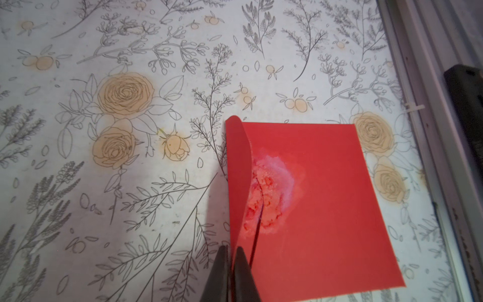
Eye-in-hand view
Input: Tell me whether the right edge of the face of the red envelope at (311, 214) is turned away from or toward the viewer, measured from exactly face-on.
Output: Away from the viewer.
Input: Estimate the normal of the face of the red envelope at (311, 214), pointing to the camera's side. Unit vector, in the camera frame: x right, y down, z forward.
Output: (0.21, -0.34, -0.92)
